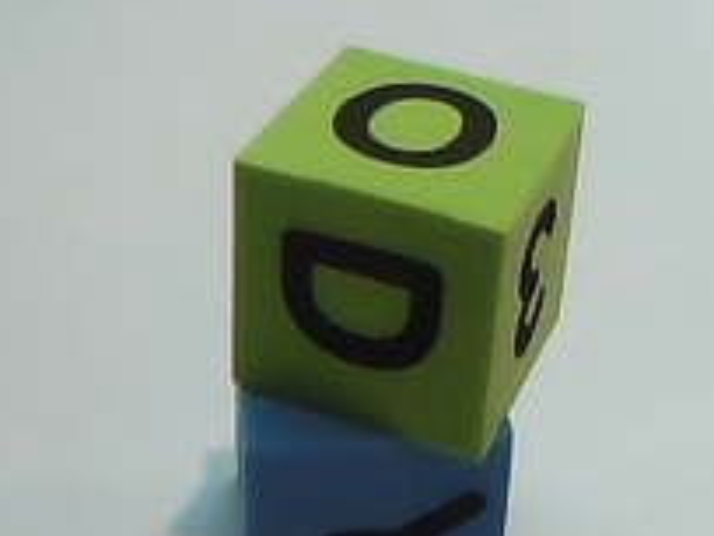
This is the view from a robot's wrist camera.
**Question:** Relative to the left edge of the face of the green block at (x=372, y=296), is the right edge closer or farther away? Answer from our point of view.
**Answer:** Closer

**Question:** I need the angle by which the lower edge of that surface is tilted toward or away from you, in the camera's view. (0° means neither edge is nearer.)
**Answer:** 35° away

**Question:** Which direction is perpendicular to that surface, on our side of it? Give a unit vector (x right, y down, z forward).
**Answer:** x=-0.39, y=0.52, z=-0.76

